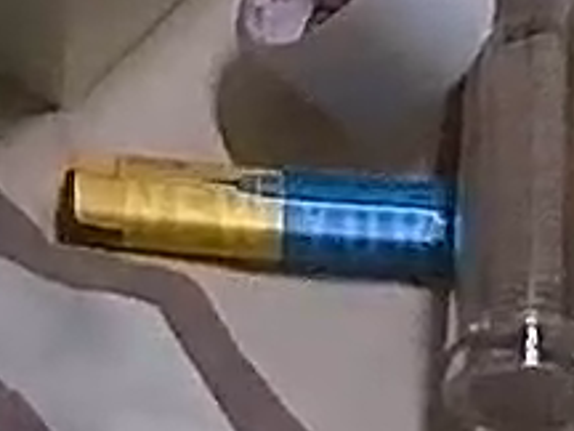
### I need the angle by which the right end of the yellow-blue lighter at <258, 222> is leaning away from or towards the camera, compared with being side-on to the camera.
3 deg away.

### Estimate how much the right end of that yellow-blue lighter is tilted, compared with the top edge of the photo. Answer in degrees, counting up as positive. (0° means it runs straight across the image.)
-5

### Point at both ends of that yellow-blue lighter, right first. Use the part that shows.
<457, 235> and <60, 201>

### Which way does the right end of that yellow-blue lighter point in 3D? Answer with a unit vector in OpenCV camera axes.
x=0.99, y=0.07, z=0.08

